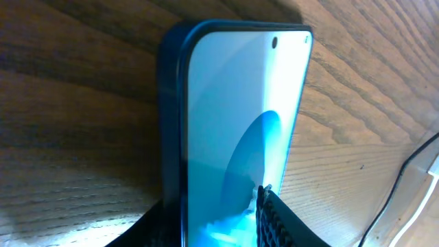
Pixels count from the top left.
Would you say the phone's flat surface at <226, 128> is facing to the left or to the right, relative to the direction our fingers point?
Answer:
Right.
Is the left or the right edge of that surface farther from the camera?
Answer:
Right.
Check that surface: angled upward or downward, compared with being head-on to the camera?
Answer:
Down.
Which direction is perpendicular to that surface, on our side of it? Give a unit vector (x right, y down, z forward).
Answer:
x=0.63, y=0.33, z=-0.70
